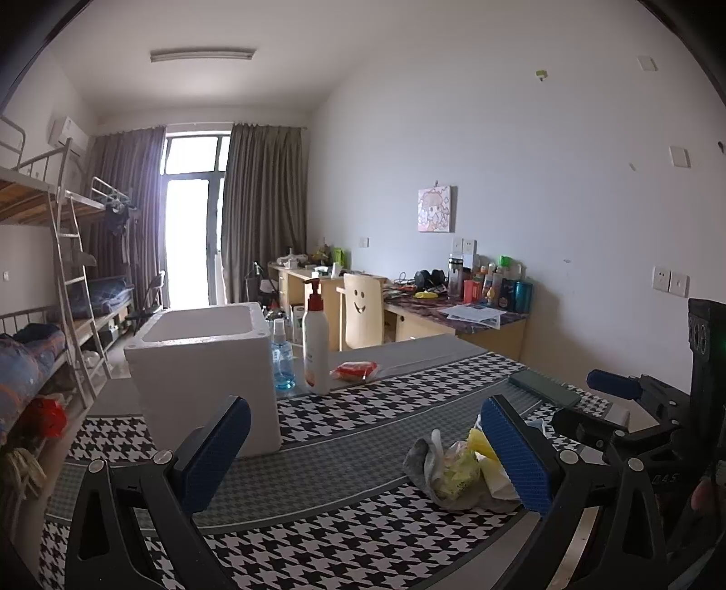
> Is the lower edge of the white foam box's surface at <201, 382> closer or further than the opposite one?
Further.
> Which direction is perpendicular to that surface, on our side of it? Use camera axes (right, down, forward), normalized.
[0.43, 0.19, -0.88]
